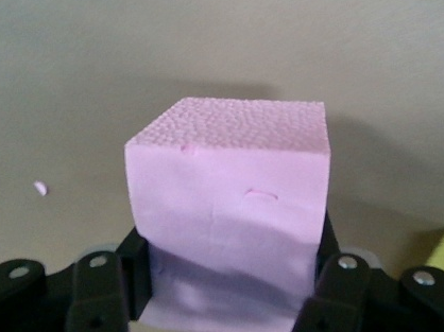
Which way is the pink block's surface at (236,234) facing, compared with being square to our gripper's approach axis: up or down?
Down
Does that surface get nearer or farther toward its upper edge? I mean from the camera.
Nearer
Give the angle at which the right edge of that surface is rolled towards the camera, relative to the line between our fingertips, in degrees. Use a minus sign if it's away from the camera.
7
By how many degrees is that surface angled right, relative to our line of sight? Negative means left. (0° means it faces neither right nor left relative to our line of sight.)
-12
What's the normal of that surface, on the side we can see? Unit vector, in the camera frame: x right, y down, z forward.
[-0.21, 0.42, -0.88]
